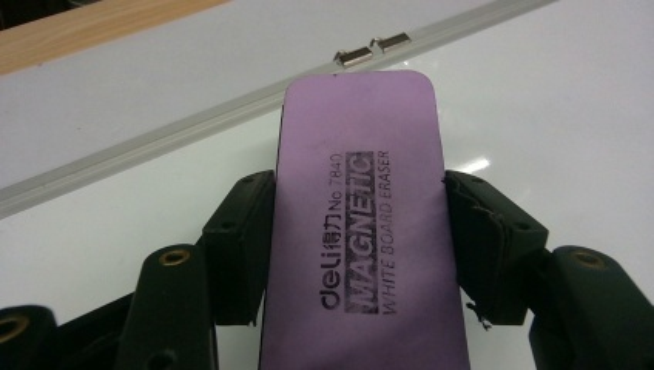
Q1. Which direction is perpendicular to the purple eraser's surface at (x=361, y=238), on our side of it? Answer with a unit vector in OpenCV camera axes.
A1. x=-0.05, y=-0.41, z=-0.91

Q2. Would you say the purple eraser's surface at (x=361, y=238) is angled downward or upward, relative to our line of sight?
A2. up

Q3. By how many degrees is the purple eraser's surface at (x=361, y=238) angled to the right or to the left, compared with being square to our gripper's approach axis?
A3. left by 4°

